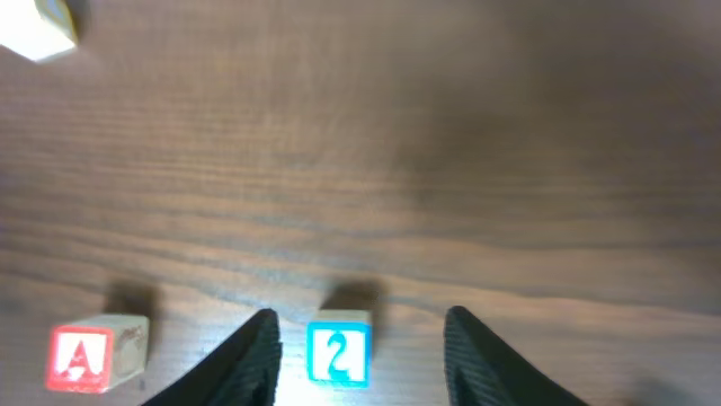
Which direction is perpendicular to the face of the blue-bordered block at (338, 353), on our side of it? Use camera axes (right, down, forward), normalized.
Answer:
(-0.10, -0.12, -0.99)
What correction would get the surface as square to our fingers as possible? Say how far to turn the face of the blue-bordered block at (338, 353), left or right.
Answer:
Turn it 7 degrees right
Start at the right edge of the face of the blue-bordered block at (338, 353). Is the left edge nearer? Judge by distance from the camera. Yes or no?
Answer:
No
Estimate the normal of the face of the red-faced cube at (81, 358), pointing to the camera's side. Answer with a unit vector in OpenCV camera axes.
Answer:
(-0.04, -0.11, -0.99)
